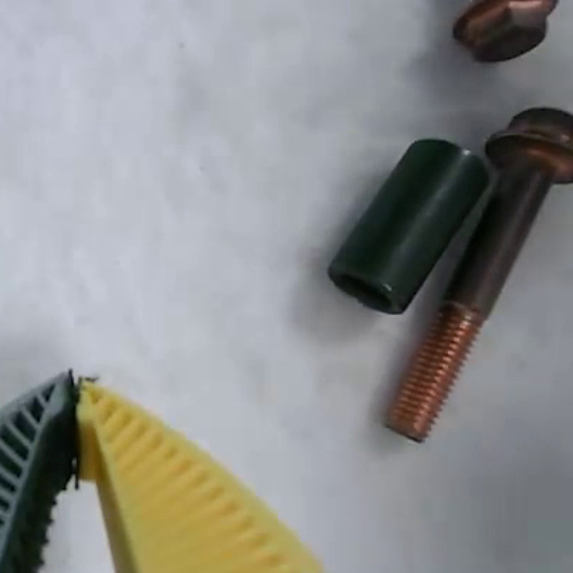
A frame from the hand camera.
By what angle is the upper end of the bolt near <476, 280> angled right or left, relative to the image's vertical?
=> right by 25°
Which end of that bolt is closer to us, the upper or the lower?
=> the lower end
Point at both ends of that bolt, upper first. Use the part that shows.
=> <554, 109> and <404, 435>
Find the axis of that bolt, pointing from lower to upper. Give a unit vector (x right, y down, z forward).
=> (0.42, -0.89, 0.18)
